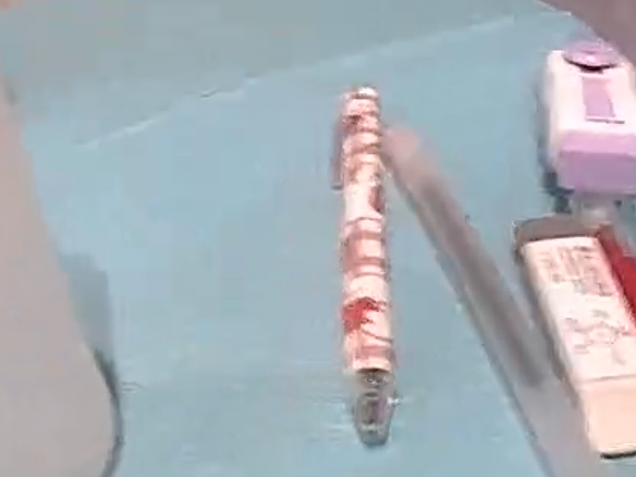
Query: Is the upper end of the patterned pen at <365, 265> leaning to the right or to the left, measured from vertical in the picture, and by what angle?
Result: 3 deg left
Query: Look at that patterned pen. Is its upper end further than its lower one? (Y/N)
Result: Y
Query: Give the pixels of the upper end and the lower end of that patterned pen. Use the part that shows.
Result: <360, 88> and <376, 444>
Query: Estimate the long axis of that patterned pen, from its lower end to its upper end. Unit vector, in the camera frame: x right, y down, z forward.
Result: (-0.01, -0.59, 0.81)
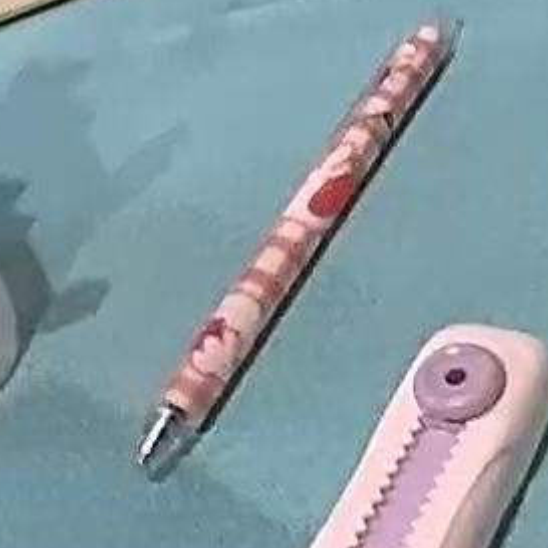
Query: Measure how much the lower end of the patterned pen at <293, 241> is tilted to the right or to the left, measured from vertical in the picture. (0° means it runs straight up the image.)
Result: 34 deg left
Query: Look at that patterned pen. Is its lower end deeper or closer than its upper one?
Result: Closer
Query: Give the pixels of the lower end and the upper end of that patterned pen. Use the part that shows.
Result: <144, 467> and <445, 16>
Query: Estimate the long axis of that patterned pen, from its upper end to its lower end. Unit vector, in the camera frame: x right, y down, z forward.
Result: (-0.48, 0.72, -0.51)
